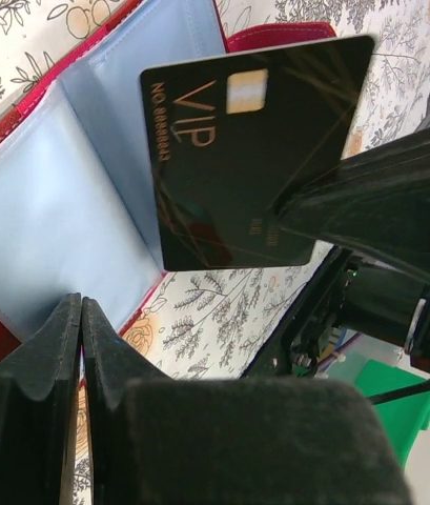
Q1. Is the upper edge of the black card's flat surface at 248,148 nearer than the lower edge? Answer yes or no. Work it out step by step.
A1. Normal (right, down, forward): (0.06, 0.78, -0.62)
Result: Yes.

